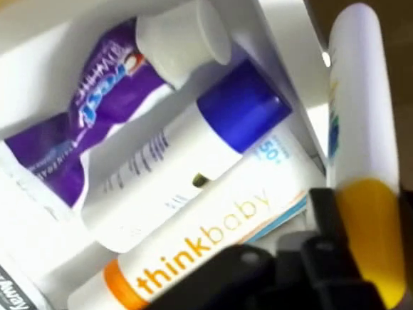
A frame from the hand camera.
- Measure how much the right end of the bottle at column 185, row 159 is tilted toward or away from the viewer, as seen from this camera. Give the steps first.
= Ends: right column 268, row 82; left column 97, row 240
Axis, left to right (right, down, forward): x=0.71, y=-0.66, z=-0.24
Result: 16° toward the viewer
